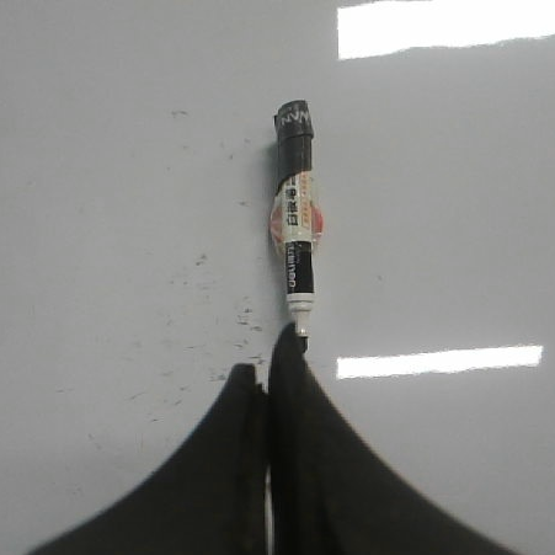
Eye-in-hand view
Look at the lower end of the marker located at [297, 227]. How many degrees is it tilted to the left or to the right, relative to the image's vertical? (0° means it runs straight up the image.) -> 2° to the right.
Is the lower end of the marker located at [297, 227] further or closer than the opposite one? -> Closer.
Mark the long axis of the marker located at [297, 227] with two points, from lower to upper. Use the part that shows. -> [302, 350] and [292, 100]
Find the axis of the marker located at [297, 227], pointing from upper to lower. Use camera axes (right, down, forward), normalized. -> [0.03, 0.98, -0.19]
